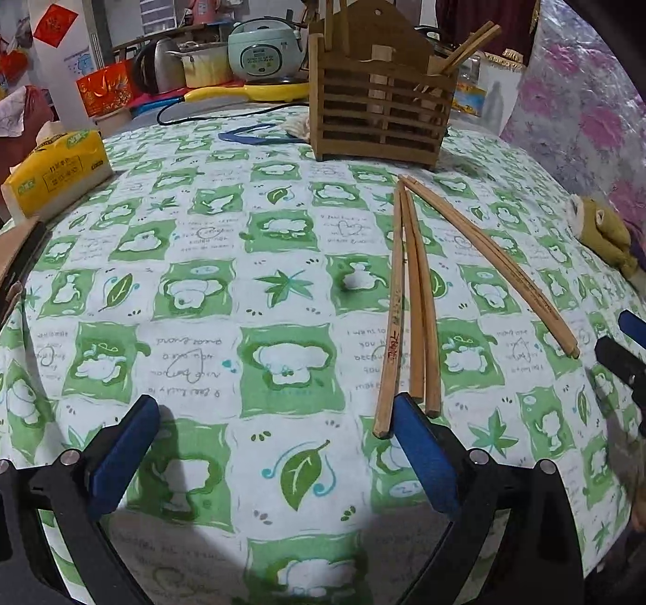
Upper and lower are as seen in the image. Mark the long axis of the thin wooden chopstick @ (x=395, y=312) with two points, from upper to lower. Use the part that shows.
(x=395, y=184) and (x=379, y=438)

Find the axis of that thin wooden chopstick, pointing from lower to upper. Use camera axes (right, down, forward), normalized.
x=0.21, y=-0.73, z=0.65

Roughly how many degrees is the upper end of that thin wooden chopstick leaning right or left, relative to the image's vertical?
4 deg right.

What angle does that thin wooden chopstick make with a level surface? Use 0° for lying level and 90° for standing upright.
0 deg.

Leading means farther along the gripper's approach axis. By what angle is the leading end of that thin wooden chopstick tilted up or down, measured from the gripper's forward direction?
38 deg up.

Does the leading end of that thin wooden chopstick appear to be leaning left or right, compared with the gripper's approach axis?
Right.

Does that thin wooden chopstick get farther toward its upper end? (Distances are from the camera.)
Yes.

